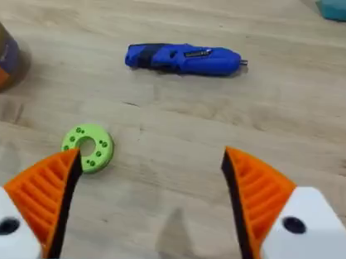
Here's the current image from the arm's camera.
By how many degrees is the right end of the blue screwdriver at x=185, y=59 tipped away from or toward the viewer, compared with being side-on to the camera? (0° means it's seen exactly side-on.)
Toward by 9°.
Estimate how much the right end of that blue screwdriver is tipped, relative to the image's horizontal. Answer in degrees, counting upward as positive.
-5
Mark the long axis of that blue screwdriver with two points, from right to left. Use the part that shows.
x=247, y=65 and x=125, y=54
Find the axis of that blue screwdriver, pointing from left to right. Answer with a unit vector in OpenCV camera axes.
x=0.97, y=0.15, z=-0.17
